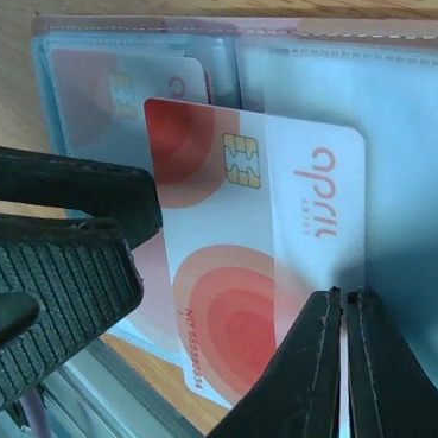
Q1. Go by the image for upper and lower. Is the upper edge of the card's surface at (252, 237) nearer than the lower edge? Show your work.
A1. Normal (right, down, forward): x=-0.66, y=0.40, z=-0.64
Result: Yep.

